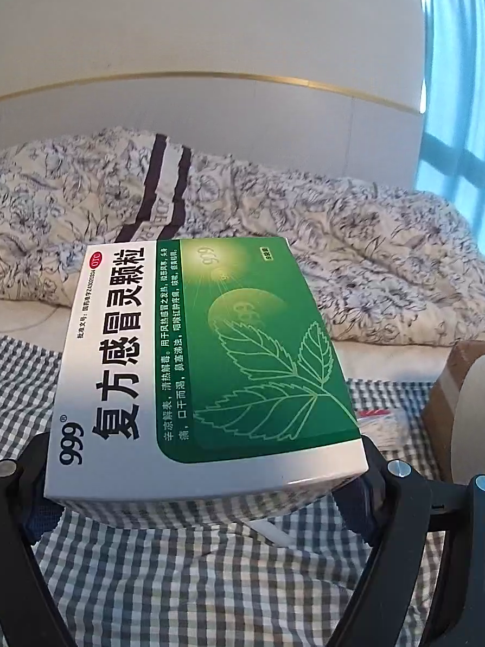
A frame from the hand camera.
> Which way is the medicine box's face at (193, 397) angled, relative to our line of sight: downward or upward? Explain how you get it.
Normal (right, down, forward): x=0.09, y=-0.62, z=-0.78
Result: Up
